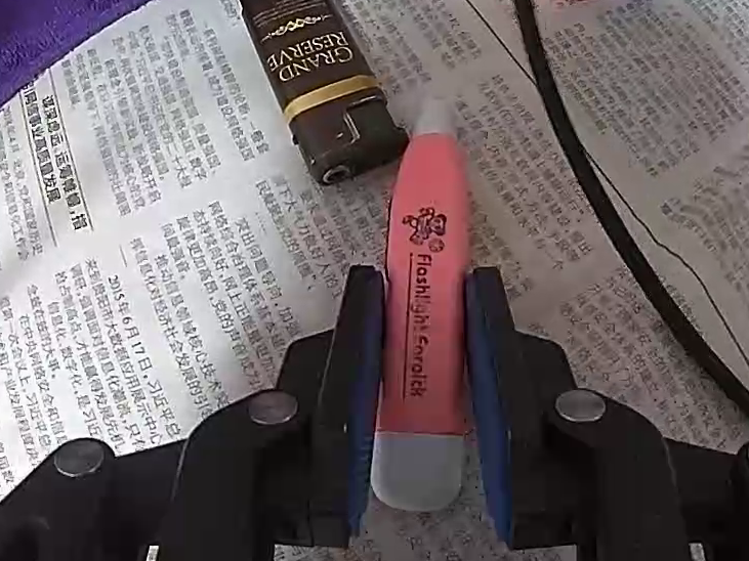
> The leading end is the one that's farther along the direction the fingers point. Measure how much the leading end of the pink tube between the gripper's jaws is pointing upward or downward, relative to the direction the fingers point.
up by 42 deg
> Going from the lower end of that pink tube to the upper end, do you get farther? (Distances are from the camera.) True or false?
true
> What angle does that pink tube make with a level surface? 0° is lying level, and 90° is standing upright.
1 deg
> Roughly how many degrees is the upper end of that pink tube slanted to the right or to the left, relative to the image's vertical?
right by 2 deg
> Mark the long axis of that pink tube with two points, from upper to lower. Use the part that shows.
(433, 100) and (417, 510)
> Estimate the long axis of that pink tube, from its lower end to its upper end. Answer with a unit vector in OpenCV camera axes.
[0.07, -0.95, 0.31]
